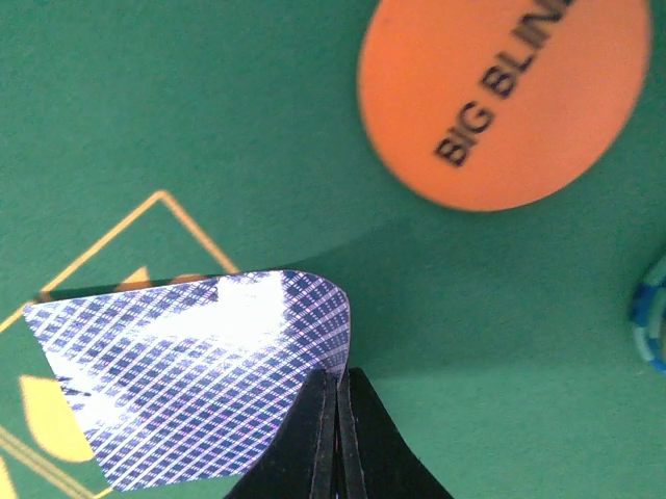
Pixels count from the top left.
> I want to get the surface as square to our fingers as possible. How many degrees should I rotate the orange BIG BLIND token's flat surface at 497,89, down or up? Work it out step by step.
Normal (right, down, forward): x=-0.04, y=0.39, z=-0.92
Fingers: x=0.00, y=-0.44, z=0.90
Result: turn it 3 deg down
